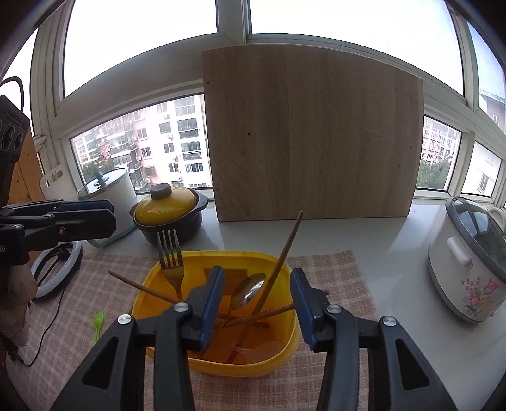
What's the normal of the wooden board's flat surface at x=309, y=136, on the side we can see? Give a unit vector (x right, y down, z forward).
(-0.04, 0.42, -0.91)

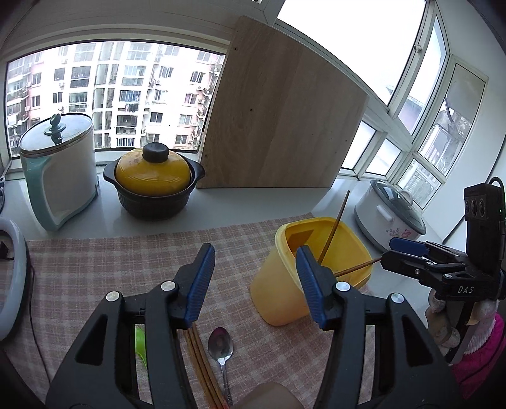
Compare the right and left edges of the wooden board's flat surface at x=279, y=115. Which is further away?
Right.

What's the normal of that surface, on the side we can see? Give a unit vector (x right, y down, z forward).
(0.48, 0.58, -0.66)

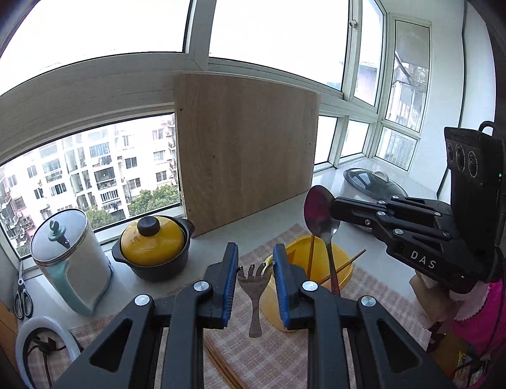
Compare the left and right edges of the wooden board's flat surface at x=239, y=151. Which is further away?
Right.

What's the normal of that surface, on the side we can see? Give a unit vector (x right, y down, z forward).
(0.65, 0.33, -0.69)

